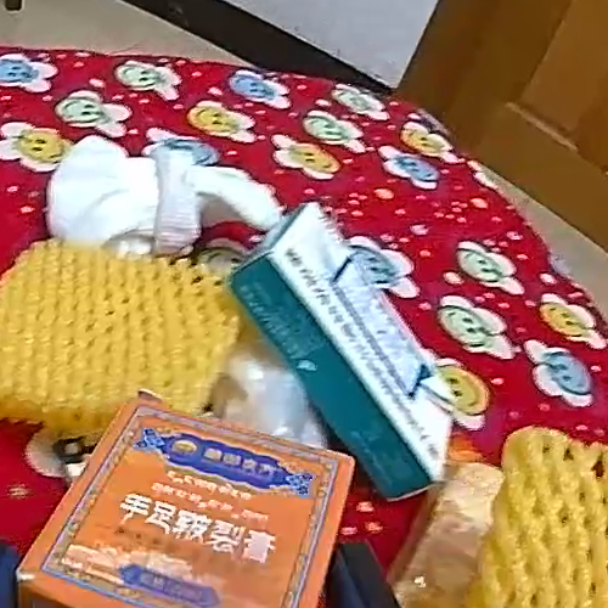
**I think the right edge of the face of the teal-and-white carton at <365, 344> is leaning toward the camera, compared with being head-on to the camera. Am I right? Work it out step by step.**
Normal (right, down, forward): [0.76, -0.45, -0.46]
Result: no

